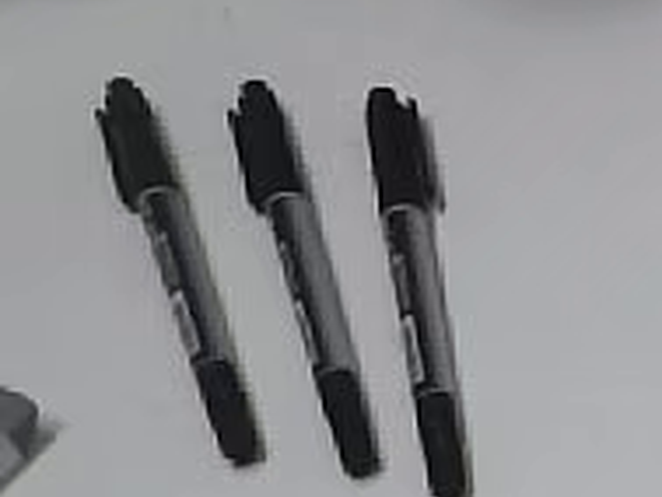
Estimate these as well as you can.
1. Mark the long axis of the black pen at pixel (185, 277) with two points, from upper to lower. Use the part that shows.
(115, 82) and (253, 464)
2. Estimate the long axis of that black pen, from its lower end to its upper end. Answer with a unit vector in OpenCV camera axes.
x=-0.24, y=-0.67, z=0.71
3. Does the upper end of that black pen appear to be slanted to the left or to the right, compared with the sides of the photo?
Left
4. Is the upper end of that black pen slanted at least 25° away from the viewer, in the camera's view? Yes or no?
Yes
